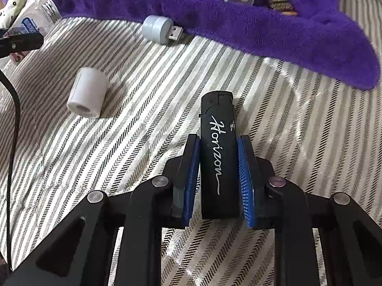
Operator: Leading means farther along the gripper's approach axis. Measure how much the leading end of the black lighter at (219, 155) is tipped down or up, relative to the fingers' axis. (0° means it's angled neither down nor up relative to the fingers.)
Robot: up by 41°
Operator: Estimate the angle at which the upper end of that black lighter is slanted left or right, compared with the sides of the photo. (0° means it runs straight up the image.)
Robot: left by 2°
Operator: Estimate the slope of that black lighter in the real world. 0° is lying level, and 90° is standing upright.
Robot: 2°
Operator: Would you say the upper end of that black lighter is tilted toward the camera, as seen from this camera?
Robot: no
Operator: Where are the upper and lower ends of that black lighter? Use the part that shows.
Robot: (216, 91) and (222, 219)
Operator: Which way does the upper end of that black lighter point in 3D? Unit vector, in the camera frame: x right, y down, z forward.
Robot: [0.02, -0.94, 0.33]
